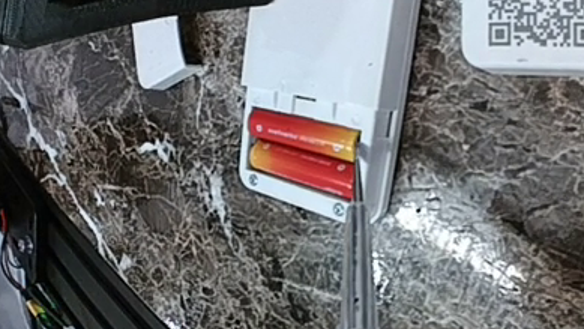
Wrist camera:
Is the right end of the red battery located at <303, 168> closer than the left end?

yes

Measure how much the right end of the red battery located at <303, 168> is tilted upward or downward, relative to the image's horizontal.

18 degrees downward

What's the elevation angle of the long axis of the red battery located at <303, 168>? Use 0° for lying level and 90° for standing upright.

0 degrees

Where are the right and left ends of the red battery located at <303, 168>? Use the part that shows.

<356, 184> and <250, 151>

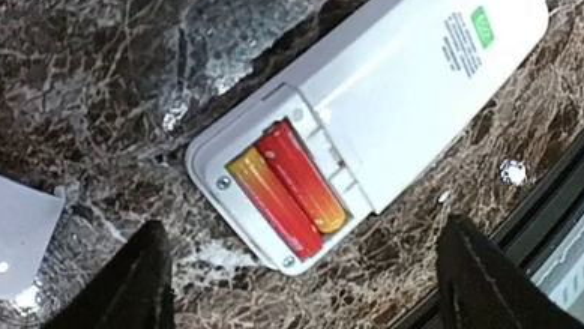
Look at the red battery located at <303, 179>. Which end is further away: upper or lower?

the lower end

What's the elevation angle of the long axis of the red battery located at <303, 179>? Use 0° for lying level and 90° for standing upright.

0 degrees

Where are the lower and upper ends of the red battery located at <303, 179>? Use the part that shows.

<338, 229> and <267, 128>

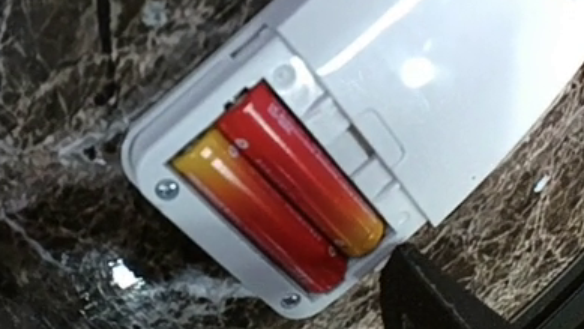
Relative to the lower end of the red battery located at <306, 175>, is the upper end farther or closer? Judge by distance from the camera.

closer

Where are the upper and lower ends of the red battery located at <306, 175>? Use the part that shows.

<240, 98> and <372, 251>

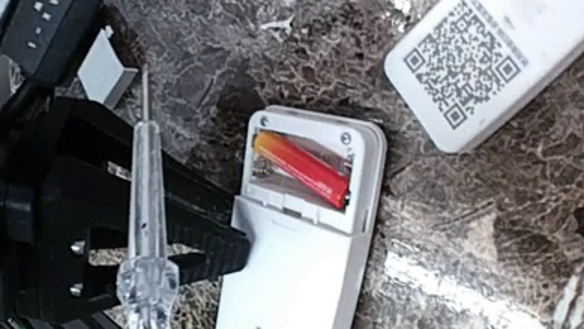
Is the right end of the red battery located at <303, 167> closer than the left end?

yes

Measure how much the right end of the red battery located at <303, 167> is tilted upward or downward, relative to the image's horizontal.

35 degrees downward

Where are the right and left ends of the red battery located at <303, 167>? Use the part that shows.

<350, 199> and <257, 135>

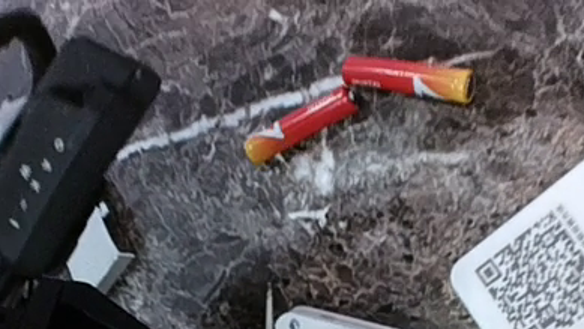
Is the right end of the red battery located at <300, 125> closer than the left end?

yes

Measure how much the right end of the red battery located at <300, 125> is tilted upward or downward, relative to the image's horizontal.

29 degrees upward

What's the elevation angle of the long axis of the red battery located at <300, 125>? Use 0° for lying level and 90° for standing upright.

2 degrees

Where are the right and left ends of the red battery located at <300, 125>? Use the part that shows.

<353, 96> and <248, 156>

